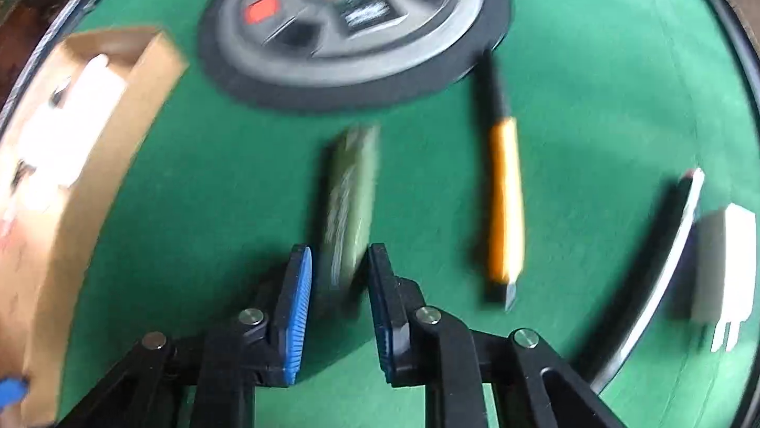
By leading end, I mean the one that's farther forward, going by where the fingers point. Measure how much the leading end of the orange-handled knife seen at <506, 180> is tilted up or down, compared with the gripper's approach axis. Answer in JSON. {"direction": "up", "degrees": 53}
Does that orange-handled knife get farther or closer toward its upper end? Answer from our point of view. Farther.
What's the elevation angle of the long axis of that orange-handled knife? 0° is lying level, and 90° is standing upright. 1°.
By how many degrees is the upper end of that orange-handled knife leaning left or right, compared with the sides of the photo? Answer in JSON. {"direction": "left", "degrees": 2}
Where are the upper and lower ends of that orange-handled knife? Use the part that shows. <492, 51> and <502, 309>
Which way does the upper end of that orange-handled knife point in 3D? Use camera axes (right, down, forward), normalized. (0.11, -0.96, 0.25)
